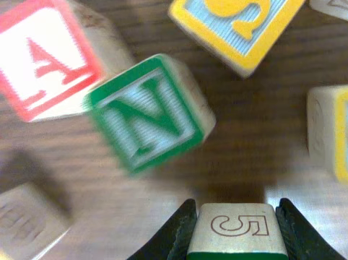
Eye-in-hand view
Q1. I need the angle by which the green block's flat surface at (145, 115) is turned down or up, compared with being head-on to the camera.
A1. 7 degrees down

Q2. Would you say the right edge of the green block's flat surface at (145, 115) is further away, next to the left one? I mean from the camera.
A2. no

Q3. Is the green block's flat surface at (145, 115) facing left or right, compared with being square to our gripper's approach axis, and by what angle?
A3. 1 degree left

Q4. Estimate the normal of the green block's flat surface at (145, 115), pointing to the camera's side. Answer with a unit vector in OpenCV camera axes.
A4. x=-0.25, y=0.17, z=-0.95

